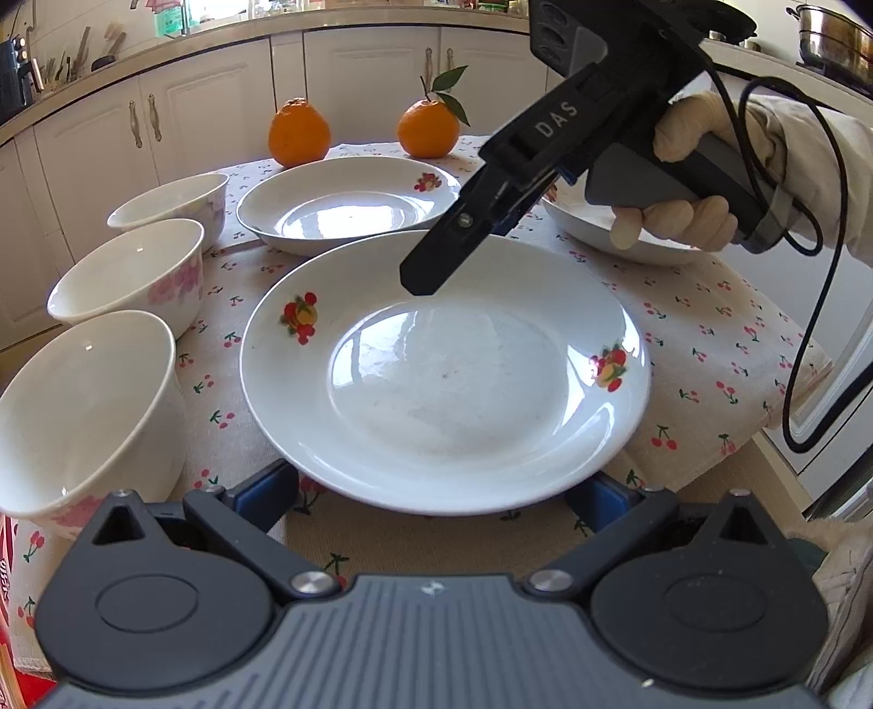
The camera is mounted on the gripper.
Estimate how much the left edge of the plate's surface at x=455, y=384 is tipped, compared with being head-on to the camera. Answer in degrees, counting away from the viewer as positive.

-3

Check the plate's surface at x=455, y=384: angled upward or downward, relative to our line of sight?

up

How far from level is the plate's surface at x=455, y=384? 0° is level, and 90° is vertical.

2°

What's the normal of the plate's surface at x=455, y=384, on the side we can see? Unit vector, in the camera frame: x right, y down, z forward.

x=0.00, y=-0.72, z=-0.69

